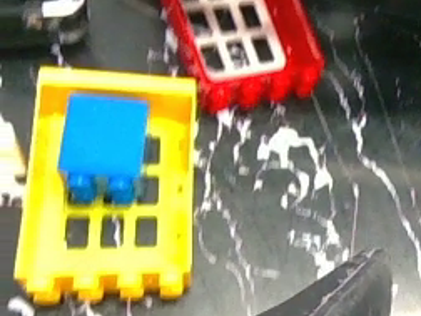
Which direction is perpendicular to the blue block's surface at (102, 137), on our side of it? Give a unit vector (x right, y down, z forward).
(0.04, -0.39, -0.92)

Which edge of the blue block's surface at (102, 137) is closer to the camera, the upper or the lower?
lower

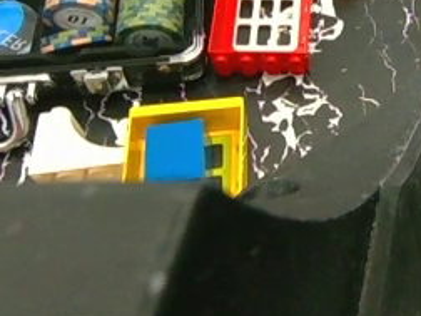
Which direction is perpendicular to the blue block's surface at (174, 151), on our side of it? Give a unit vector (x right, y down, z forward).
(-0.16, -0.38, -0.91)

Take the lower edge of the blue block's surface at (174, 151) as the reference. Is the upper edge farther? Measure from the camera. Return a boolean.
true

